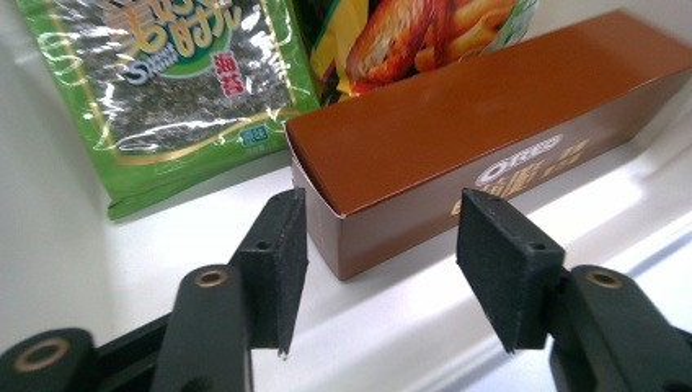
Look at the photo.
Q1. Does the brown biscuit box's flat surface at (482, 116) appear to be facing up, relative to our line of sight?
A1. yes

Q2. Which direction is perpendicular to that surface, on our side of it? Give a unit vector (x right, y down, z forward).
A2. [0.01, -0.55, -0.83]

